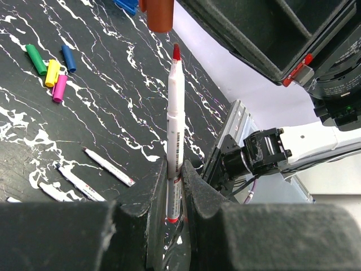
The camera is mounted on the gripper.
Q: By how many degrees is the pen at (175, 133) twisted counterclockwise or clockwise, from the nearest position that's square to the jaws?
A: Clockwise by 1 degree
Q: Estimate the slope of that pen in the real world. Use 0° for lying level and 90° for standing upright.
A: 43 degrees
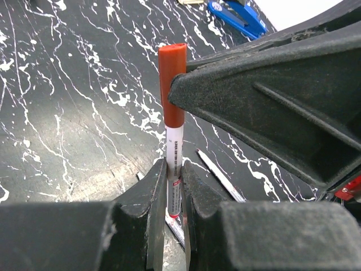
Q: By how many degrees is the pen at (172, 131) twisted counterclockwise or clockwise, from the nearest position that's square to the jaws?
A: Counterclockwise by 1 degree
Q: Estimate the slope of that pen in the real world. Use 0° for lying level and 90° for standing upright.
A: 57 degrees
